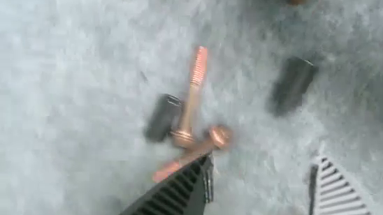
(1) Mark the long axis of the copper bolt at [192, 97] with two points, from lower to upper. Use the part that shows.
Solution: [179, 146] and [204, 47]
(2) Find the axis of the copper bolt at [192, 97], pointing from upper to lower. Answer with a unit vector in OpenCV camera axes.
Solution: (-0.24, 0.96, 0.14)
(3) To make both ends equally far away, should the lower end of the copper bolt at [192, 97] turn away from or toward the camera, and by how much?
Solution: Turn it toward the camera by 6°.
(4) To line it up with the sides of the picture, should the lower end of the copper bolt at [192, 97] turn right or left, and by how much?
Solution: Turn it right by 14°.
